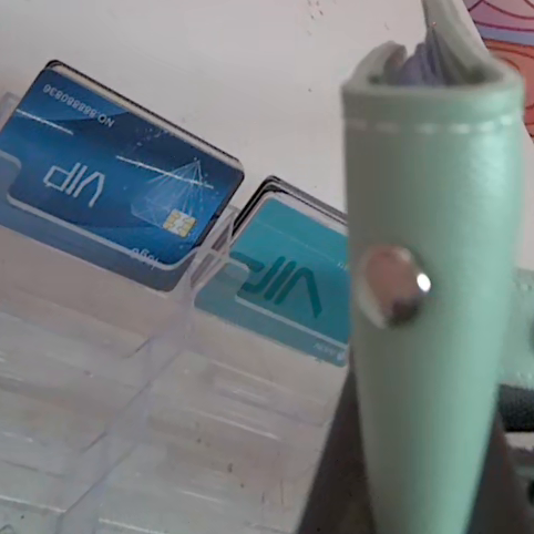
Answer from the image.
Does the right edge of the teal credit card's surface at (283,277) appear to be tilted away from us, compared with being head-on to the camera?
yes
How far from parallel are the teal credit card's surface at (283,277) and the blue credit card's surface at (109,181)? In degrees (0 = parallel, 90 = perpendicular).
7°
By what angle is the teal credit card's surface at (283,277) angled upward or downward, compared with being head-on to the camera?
down by 38°
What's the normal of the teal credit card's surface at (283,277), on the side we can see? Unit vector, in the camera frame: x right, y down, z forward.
[0.24, 0.59, -0.77]
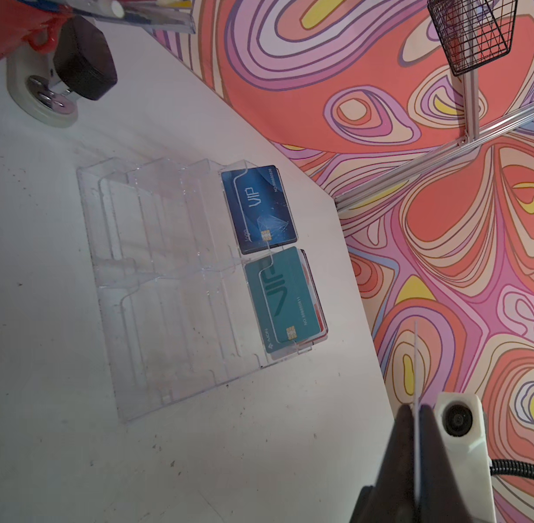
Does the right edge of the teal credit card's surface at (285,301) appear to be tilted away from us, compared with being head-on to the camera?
no
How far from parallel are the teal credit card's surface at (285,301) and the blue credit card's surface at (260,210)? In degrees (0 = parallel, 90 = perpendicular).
19°
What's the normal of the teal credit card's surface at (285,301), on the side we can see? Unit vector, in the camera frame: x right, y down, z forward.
[-0.42, -0.20, -0.88]
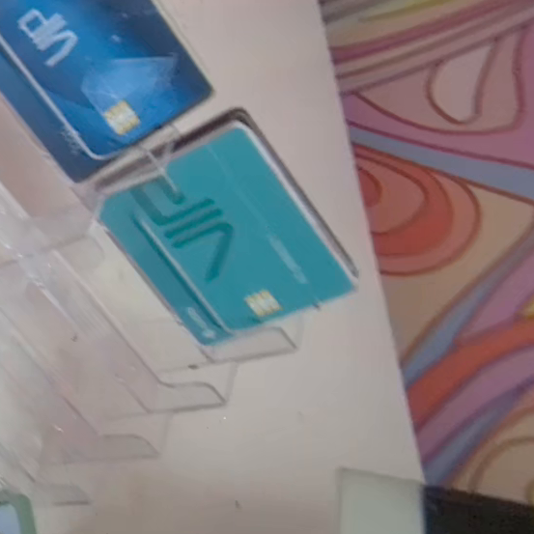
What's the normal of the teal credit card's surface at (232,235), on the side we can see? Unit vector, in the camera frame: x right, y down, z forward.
[0.31, 0.59, -0.74]
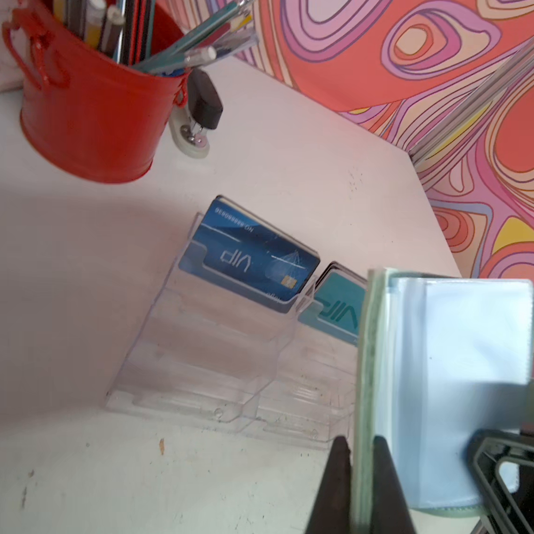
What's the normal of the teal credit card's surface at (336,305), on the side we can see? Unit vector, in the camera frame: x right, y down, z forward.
[0.08, 0.51, -0.86]
